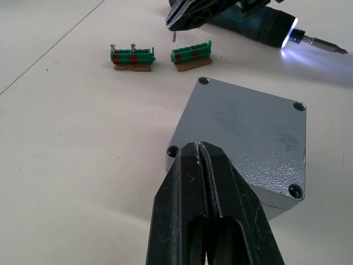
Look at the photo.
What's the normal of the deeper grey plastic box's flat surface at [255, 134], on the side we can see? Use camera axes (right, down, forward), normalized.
[0.04, -0.58, -0.82]

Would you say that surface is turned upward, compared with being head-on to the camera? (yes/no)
yes

